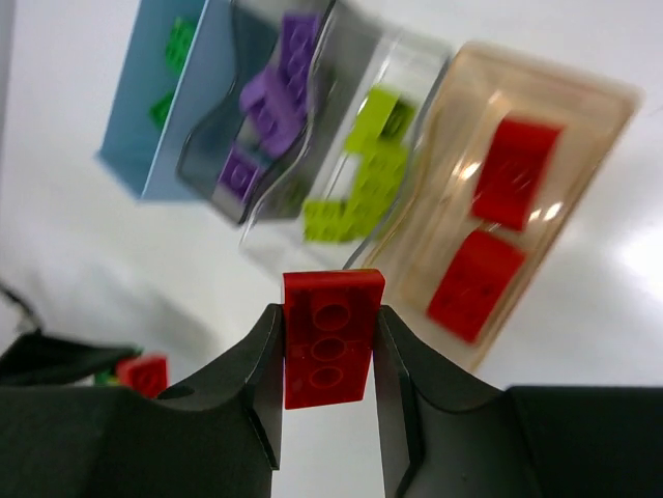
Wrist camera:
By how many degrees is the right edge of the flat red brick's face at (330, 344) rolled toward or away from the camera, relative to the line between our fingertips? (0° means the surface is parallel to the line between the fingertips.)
12 deg away from the camera
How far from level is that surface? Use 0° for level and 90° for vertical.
50 deg
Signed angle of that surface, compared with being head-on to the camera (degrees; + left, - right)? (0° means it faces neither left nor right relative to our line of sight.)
-15
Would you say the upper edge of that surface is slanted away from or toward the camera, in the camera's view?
toward the camera
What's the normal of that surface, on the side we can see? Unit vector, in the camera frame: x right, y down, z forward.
[0.20, 0.48, -0.85]
